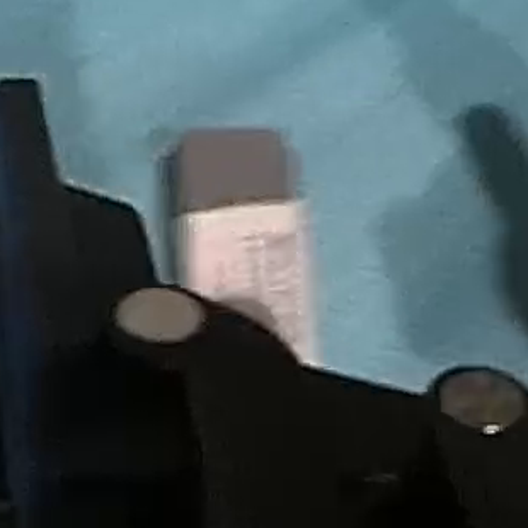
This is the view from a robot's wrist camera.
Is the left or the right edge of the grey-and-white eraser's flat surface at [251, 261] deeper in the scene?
The right edge.

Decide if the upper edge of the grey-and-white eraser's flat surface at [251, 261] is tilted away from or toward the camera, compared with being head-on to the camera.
Away from the camera.

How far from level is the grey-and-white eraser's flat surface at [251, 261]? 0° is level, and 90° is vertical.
6 degrees.

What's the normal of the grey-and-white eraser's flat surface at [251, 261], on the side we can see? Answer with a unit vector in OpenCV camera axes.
(0.29, -0.14, -0.95)

